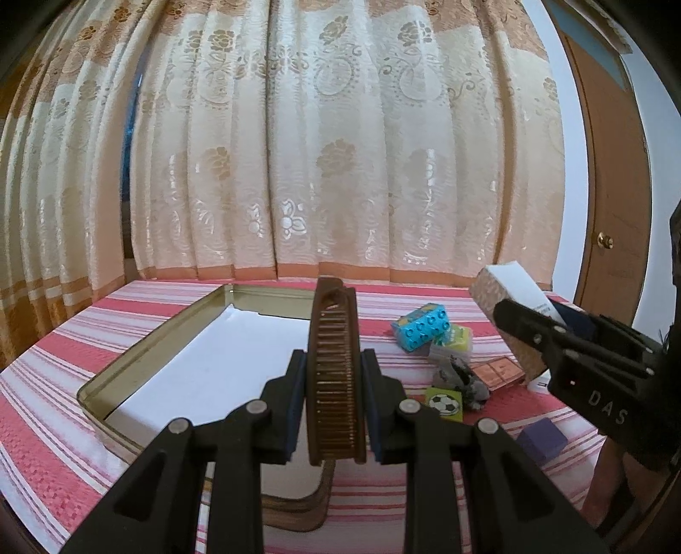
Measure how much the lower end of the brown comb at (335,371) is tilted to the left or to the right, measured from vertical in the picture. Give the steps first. Ends: lower (338,465); upper (333,277)
Result: 1 degree right
